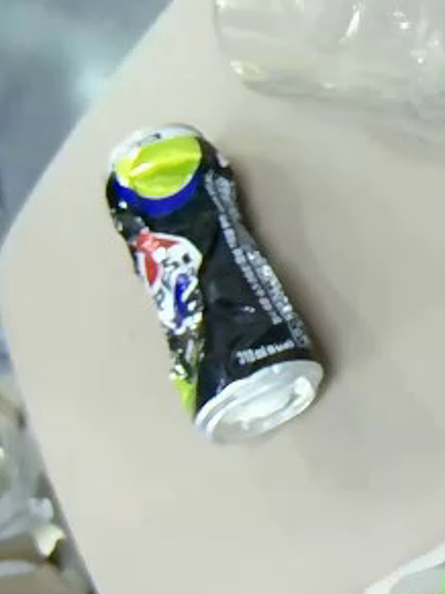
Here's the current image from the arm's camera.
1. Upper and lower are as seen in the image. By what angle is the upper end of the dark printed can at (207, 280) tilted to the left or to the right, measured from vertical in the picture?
To the left by 25°
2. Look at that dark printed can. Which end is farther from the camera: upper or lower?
The upper end
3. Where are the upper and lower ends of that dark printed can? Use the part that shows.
(144, 129) and (280, 426)
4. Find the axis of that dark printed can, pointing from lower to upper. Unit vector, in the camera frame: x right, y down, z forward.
x=-0.39, y=-0.78, z=0.49
